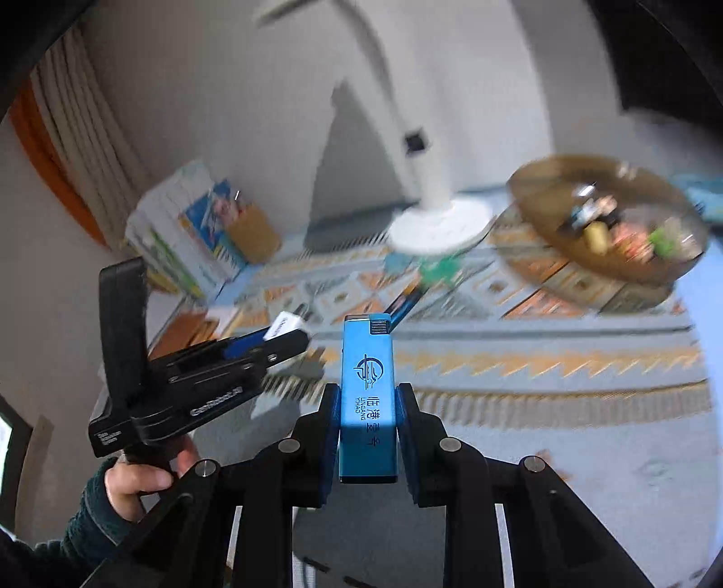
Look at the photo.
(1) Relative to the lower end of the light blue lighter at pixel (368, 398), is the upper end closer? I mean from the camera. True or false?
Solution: False.
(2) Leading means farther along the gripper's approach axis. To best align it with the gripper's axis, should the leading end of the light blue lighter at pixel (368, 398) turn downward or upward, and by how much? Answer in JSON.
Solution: {"turn": "down", "degrees": 39}
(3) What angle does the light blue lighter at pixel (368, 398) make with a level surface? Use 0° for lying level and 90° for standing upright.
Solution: 9 deg.
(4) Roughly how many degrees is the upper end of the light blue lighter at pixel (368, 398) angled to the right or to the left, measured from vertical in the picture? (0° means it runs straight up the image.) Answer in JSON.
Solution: {"direction": "left", "degrees": 3}
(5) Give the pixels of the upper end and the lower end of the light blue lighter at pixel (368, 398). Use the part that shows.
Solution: (364, 313) and (372, 483)
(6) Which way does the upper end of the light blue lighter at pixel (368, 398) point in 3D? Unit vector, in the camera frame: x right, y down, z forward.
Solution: [-0.03, -0.75, 0.66]
